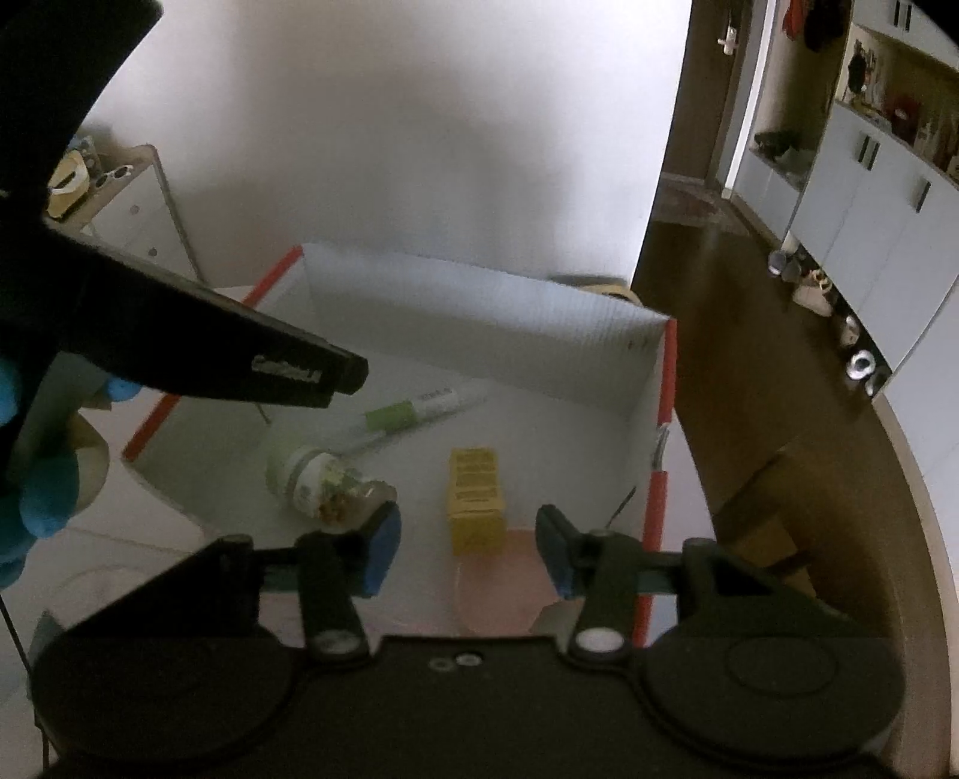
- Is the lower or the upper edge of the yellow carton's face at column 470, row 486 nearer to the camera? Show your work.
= Normal (right, down, forward): (-0.07, -0.90, -0.44)
Result: The lower edge
